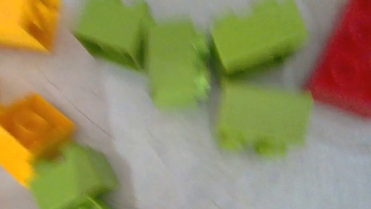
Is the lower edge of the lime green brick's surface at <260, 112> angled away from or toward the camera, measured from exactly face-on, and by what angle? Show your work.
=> Normal (right, down, forward): (-0.03, -0.20, -0.98)
Result: toward the camera by 10°
